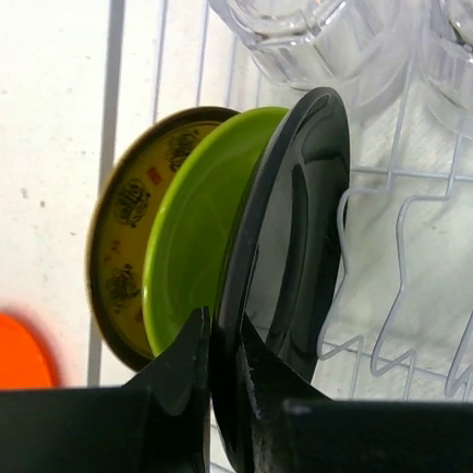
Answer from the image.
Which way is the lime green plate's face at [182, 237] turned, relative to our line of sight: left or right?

Right

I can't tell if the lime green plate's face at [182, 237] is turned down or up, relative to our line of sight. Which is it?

Down

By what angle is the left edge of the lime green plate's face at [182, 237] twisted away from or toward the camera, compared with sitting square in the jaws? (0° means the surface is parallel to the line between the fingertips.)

Toward by 53 degrees

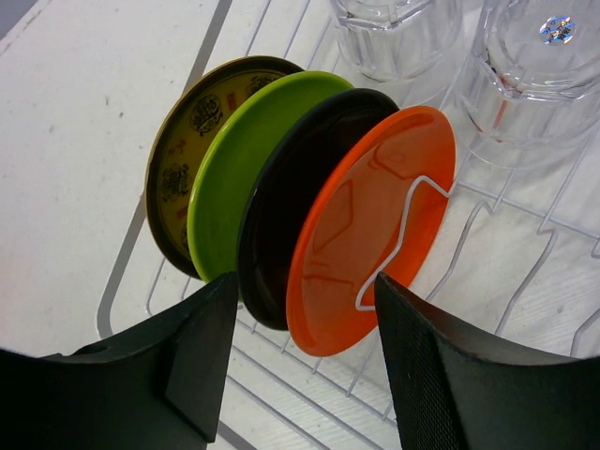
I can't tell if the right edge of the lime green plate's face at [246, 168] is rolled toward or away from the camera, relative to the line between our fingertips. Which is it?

Away

